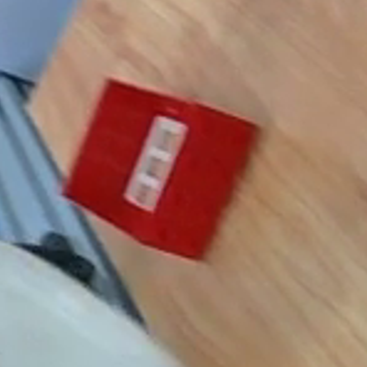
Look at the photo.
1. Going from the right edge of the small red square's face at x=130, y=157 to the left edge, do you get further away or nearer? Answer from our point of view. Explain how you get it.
Normal (right, down, forward): [-0.82, -0.27, -0.51]
Result: Further away
